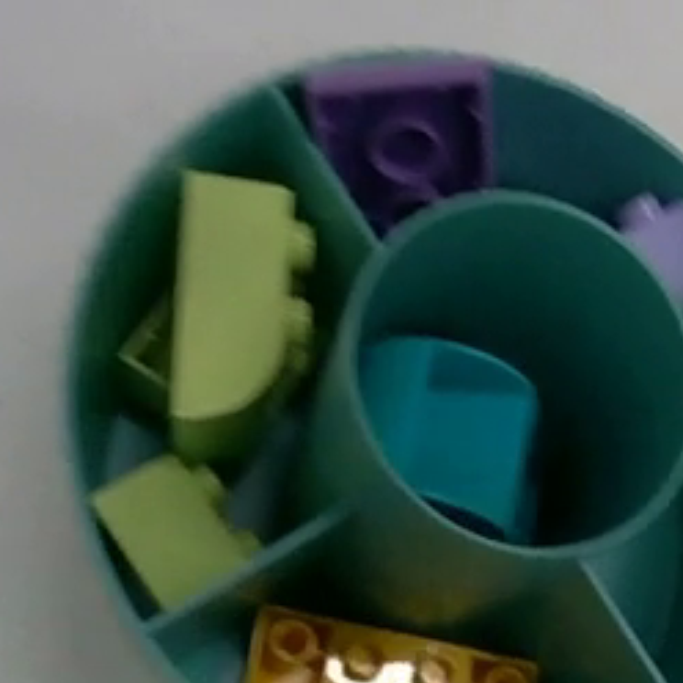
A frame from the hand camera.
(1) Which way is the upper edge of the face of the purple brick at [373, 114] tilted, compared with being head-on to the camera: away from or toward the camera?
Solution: Toward the camera.
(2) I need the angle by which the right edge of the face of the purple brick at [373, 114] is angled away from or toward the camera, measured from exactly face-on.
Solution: 2 degrees away from the camera.
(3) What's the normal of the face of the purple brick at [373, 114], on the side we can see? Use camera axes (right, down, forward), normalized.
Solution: (0.02, 0.71, -0.71)
